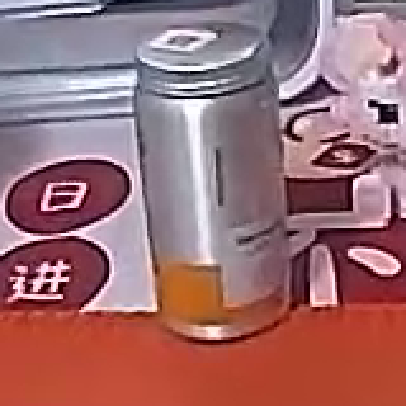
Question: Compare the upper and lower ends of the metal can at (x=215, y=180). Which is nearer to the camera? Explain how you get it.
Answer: Ends: upper (x=194, y=25); lower (x=236, y=337)
Axis, lower to upper (right, down, forward): x=-0.13, y=-0.91, z=-0.40
Result: Upper.

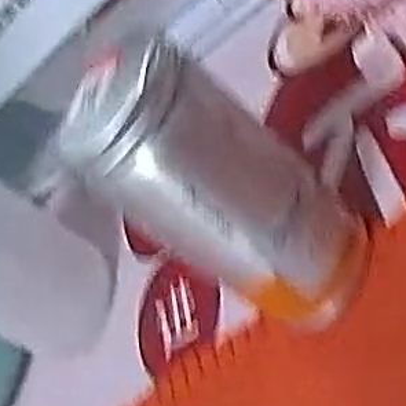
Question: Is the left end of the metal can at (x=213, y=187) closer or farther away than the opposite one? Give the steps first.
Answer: Ends: left (x=89, y=65); right (x=346, y=302)
Axis, right to left (right, down, forward): x=-0.71, y=-0.57, z=-0.43
Result: Closer.

